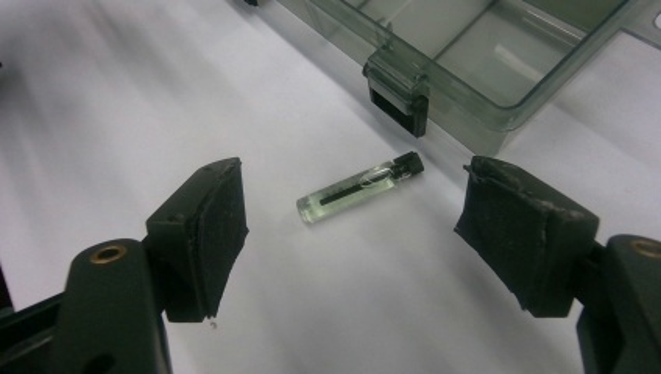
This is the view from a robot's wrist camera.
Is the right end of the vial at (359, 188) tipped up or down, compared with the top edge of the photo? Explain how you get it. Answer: Ends: right (420, 160); left (300, 215)
Result: up
